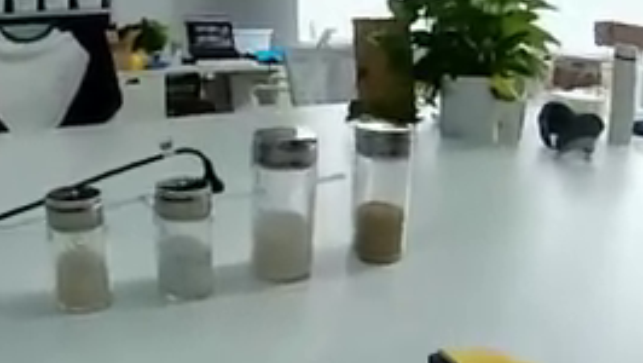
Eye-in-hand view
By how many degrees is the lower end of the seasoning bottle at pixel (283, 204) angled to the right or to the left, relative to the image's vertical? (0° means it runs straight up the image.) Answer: 3° left
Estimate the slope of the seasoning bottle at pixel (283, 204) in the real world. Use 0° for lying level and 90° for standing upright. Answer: 88°
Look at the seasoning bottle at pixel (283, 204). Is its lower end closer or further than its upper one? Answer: further
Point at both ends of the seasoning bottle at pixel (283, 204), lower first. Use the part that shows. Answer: (277, 281) and (287, 126)
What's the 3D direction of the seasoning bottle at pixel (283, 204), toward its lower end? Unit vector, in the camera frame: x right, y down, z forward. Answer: x=-0.07, y=0.95, z=0.29
